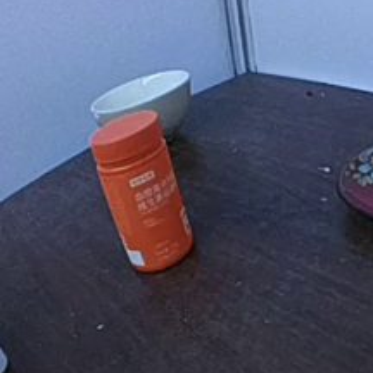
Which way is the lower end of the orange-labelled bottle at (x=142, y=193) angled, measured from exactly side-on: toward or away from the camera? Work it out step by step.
Ends: lower (x=168, y=266); upper (x=120, y=118)
Axis, upper to lower (right, down, forward): (0.29, 0.87, 0.40)
Result: Away.
